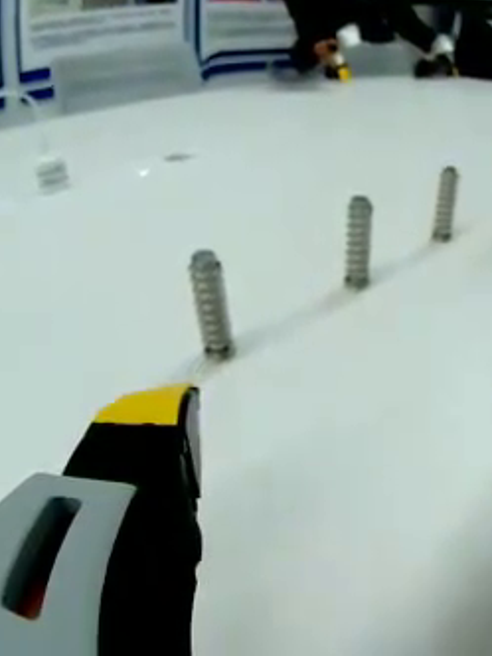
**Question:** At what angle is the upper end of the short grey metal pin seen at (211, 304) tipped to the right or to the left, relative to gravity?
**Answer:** 0 degrees

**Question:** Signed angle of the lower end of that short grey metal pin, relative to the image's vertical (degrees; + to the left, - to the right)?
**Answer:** -9

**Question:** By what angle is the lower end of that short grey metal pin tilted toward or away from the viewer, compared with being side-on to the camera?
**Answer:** Away from the viewer by 36 degrees

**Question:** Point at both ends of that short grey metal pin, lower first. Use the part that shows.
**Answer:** (220, 359) and (203, 249)

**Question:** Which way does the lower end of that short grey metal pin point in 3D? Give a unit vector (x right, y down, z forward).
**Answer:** (0.09, 0.77, 0.63)

